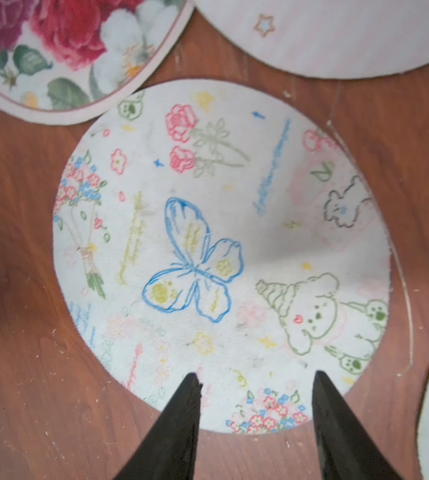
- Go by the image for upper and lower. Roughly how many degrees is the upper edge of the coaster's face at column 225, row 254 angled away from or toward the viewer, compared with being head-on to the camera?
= Toward by 14 degrees
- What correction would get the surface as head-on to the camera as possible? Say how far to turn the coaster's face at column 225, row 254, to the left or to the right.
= Turn it right by 19 degrees
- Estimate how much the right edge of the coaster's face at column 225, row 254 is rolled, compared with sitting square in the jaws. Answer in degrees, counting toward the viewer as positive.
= 11
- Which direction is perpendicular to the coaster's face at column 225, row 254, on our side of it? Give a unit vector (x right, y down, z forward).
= (-0.36, 0.19, -0.91)
